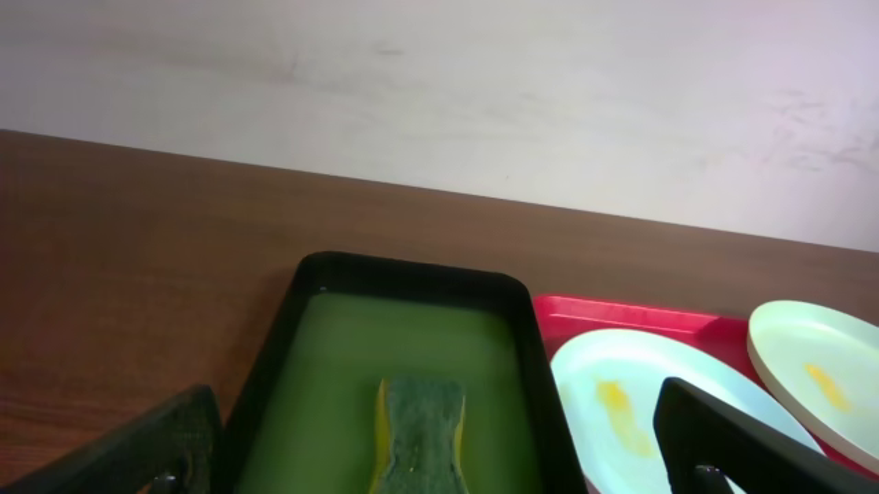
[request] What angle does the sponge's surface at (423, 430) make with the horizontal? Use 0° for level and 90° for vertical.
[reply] 2°
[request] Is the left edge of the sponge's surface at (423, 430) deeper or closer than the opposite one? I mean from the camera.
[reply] Closer
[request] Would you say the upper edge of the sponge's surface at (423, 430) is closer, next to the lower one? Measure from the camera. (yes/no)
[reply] No
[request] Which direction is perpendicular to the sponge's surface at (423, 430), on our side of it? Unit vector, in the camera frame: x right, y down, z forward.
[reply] [0.19, -0.84, -0.50]
